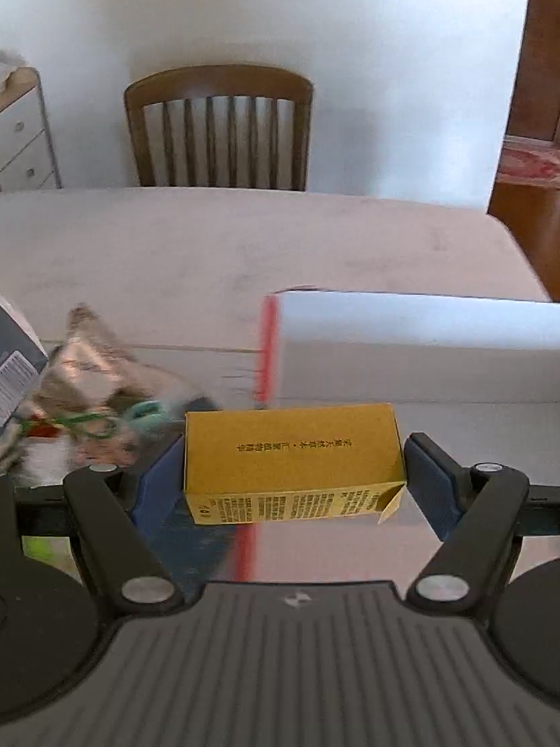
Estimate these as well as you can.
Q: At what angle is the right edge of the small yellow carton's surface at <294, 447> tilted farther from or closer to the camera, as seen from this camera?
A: farther by 3 deg
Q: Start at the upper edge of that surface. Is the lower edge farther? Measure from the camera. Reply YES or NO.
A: NO
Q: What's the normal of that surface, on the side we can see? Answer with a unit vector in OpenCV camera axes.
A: (0.03, -0.56, -0.83)
